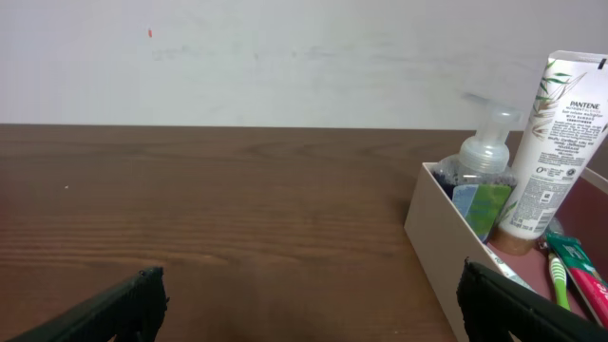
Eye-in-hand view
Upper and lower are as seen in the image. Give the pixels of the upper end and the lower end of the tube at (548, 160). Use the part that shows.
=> (586, 51) and (515, 255)
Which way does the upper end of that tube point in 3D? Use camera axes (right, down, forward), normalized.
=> x=-0.01, y=-0.91, z=-0.41
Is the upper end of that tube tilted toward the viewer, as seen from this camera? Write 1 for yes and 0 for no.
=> 1
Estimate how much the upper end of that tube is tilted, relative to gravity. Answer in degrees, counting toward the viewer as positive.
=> -3
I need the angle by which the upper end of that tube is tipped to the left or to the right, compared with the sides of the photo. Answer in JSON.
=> {"direction": "right", "degrees": 19}
